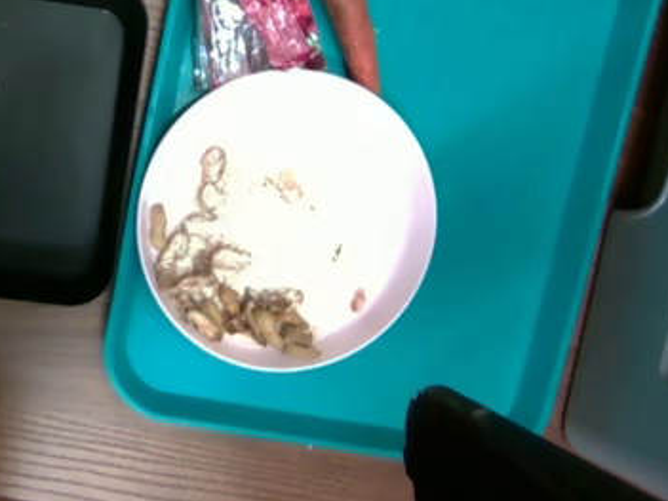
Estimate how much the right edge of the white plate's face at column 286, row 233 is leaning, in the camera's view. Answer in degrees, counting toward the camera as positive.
-23
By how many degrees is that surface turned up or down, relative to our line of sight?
down by 8°
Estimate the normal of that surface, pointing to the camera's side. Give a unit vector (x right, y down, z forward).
[0.45, 0.15, -0.88]
